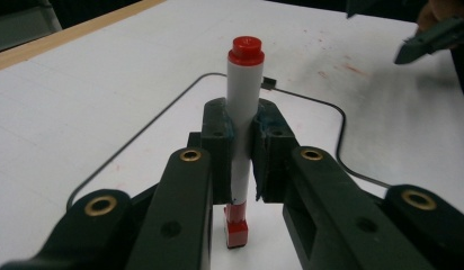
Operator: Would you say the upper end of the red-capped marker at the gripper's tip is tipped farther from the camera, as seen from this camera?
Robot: No.
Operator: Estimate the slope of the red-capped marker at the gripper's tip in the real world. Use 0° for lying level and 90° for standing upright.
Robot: 74 deg.
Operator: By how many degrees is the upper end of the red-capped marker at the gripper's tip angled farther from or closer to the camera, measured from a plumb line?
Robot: Farther by 16 deg.
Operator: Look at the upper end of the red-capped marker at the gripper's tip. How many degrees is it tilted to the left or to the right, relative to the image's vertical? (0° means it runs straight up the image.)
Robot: Right by 4 deg.
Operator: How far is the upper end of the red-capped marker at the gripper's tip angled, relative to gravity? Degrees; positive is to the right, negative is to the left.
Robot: -2
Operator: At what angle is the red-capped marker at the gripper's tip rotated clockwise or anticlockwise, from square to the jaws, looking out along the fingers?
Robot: Clockwise by 2 deg.
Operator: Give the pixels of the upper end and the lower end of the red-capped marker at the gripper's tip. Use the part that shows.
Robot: column 248, row 36 and column 234, row 248
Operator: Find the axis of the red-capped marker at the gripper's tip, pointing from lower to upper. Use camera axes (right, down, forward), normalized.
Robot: (0.04, -0.88, -0.47)
